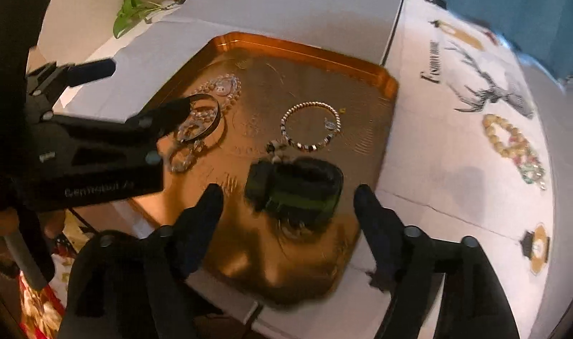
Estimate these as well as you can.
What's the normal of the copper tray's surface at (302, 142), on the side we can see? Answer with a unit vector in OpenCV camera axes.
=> [-0.07, -0.44, -0.90]
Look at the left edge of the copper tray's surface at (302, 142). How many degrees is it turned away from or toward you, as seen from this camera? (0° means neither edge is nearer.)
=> 1 degree away from me
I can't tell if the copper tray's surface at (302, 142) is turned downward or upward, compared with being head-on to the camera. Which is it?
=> upward
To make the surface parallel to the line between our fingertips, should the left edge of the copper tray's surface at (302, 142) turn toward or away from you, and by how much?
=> turn it 4 degrees toward me
